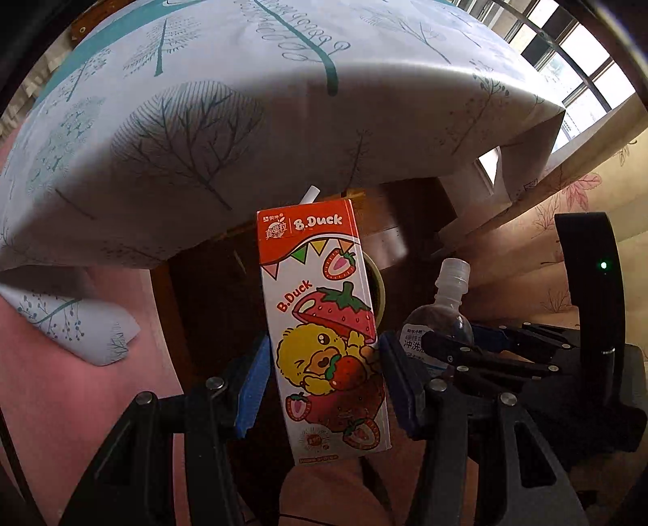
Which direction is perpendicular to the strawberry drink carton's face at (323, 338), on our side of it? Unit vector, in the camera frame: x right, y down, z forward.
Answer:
x=0.04, y=-0.24, z=-0.97
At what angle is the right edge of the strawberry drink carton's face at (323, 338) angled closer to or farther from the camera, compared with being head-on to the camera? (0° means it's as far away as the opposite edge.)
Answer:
Farther by 2°
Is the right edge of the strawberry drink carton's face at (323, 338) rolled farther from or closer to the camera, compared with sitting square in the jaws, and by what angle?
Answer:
Farther by 1°
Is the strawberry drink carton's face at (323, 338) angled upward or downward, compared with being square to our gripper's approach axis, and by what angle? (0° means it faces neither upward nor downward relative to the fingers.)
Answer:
Up by 27°
